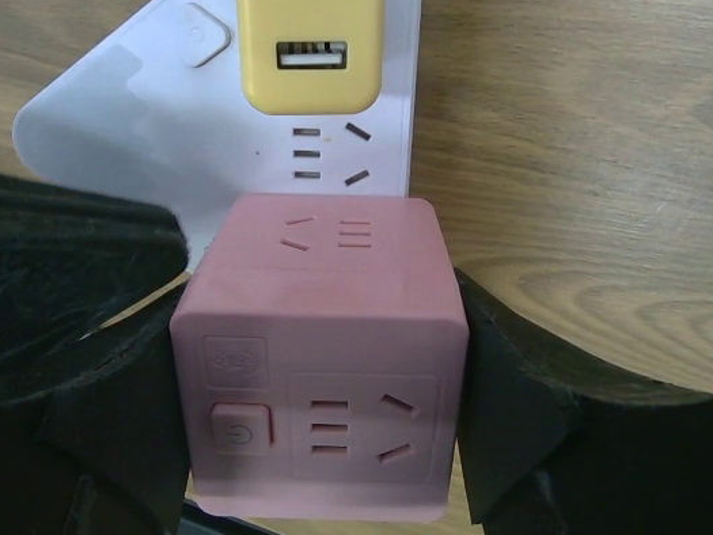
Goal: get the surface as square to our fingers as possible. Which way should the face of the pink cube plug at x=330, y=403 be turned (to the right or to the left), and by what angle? 0°.
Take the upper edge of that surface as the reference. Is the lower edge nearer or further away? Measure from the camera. Further away.
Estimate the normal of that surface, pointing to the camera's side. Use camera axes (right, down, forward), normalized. [0.02, 0.42, -0.91]
